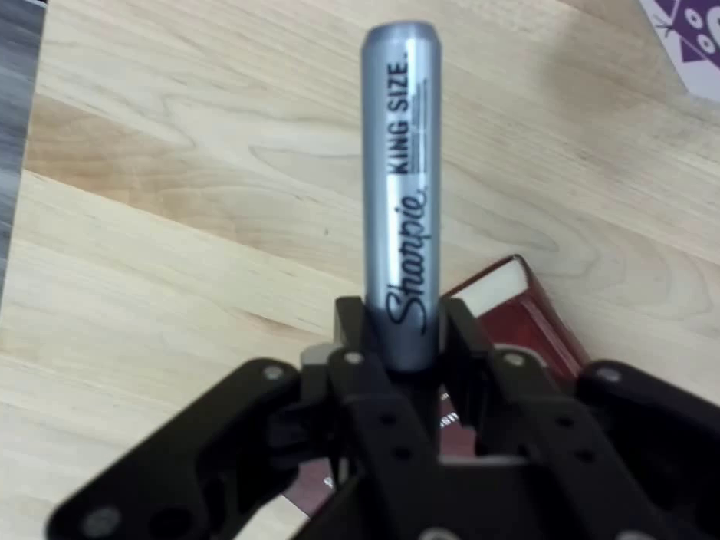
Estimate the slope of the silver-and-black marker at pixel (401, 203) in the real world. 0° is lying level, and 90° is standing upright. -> 15 degrees.
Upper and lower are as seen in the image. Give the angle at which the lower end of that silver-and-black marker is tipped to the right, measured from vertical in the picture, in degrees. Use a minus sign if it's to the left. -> 2
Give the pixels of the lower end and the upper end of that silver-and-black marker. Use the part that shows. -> (405, 371) and (396, 22)
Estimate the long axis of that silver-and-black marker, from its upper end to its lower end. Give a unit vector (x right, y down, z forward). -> (0.04, 0.97, 0.22)
